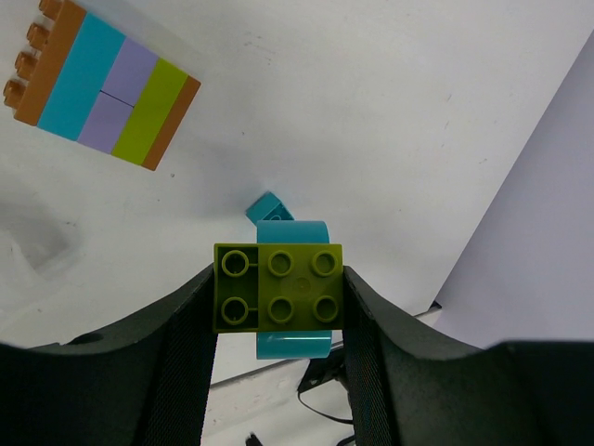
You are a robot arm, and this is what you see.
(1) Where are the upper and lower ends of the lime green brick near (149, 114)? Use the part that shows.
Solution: (176, 67) and (123, 160)
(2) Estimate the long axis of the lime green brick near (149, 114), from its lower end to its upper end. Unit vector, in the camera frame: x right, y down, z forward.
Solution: [0.56, -0.81, -0.16]
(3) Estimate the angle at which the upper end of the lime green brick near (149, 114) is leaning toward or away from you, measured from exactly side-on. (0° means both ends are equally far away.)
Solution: toward by 8°
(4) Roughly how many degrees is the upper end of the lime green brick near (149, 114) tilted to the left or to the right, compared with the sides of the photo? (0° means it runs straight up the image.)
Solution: right by 30°
